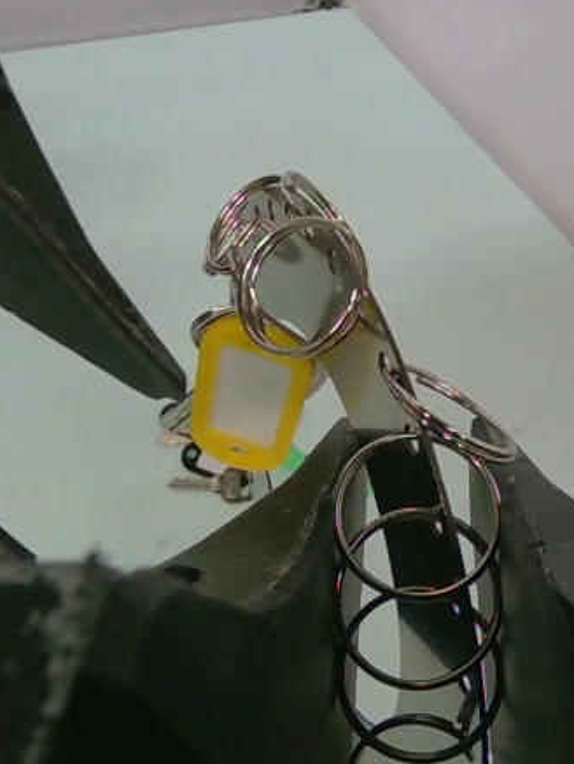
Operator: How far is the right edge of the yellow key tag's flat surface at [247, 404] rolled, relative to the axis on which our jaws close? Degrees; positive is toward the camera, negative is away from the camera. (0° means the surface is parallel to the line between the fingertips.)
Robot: 8
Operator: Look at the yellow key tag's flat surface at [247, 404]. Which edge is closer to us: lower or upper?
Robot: upper
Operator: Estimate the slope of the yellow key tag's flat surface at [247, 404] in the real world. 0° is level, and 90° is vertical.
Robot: 83°
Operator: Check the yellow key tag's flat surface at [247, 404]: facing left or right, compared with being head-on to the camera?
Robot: left
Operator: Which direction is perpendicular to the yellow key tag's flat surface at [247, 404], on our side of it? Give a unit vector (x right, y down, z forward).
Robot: x=-0.26, y=0.72, z=-0.65
